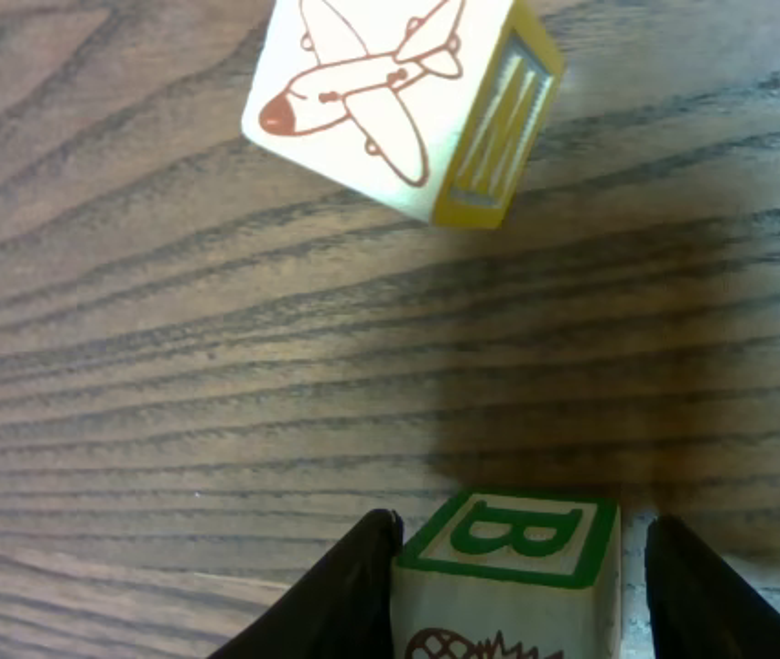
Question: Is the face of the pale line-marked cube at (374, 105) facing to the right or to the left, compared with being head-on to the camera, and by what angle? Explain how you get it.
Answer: Normal (right, down, forward): x=-0.47, y=0.16, z=-0.87
Result: 30 deg to the left

